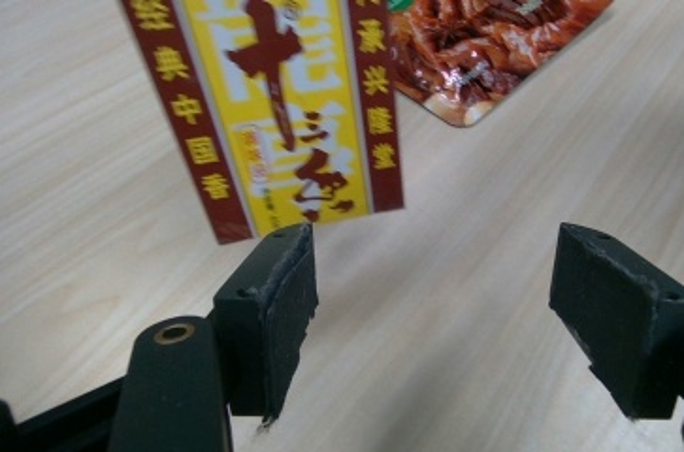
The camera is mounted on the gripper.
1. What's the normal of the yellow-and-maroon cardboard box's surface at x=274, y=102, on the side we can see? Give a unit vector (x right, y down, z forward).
x=0.09, y=0.45, z=-0.89
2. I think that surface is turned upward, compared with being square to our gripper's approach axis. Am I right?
Nope
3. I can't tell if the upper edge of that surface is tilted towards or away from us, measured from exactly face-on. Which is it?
Towards us
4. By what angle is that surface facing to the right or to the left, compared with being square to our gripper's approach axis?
To the right by 13 degrees
